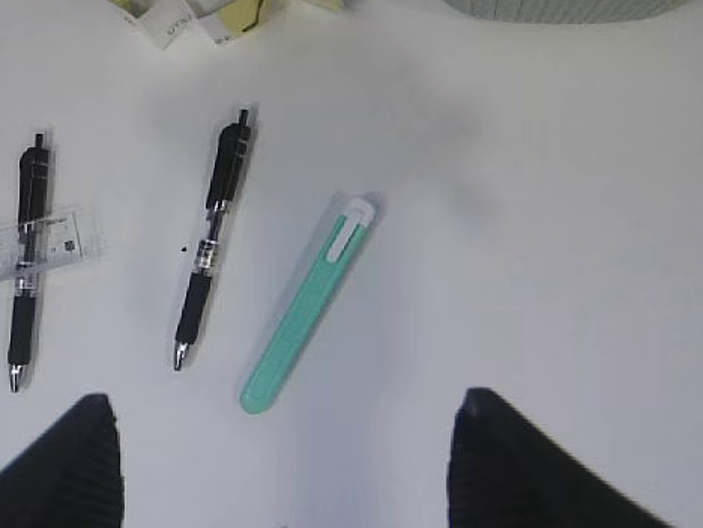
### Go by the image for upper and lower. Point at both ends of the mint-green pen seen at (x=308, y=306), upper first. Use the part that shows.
(x=366, y=200) and (x=248, y=412)

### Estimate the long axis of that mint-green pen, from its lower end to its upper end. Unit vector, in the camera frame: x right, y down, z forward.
x=0.49, y=-0.87, z=-0.05

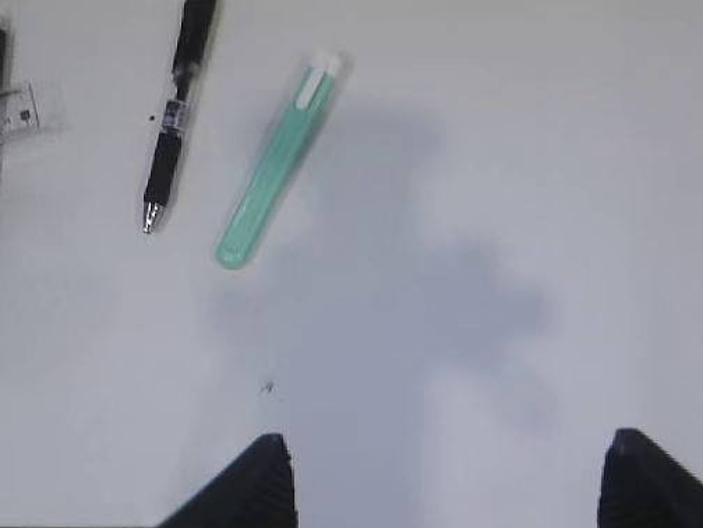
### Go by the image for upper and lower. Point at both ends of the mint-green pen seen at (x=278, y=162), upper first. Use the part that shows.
(x=331, y=53) and (x=225, y=267)

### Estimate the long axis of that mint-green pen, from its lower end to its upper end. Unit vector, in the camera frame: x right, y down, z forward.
x=0.43, y=-0.90, z=0.06

